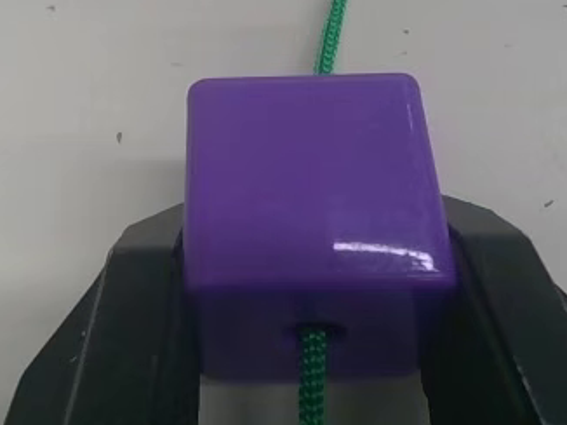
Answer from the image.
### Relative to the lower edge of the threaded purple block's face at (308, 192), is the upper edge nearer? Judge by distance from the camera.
Nope.

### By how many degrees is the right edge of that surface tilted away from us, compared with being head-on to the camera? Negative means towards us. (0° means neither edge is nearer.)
2

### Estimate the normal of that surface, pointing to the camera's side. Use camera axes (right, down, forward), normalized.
(-0.01, -0.48, -0.87)

